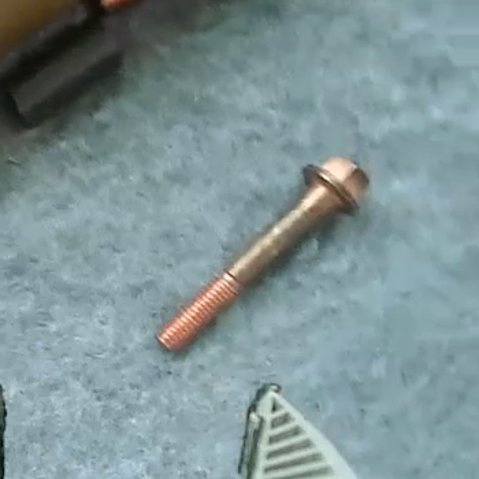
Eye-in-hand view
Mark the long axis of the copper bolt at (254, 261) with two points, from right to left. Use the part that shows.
(357, 165) and (163, 346)
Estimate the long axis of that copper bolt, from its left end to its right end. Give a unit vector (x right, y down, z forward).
x=0.70, y=-0.70, z=0.13
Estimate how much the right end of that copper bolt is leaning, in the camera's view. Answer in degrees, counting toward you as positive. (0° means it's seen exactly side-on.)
-7
